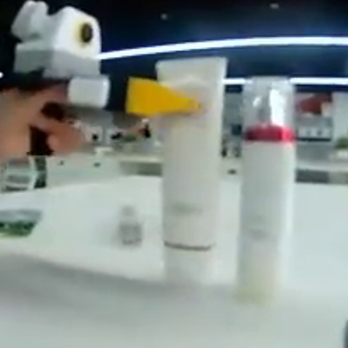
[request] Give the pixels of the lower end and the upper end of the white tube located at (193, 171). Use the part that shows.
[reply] (183, 284) and (199, 57)
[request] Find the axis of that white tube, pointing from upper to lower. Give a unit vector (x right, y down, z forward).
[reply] x=-0.07, y=1.00, z=0.07
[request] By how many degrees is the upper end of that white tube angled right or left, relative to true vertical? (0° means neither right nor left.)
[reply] 3° right
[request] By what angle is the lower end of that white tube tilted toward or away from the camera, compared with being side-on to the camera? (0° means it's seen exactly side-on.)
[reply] 4° away
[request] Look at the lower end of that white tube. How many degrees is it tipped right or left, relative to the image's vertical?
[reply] 4° left
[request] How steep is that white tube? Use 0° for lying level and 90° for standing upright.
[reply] 87°
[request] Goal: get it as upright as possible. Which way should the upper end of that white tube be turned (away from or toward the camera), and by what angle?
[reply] Turn it 1° toward the camera
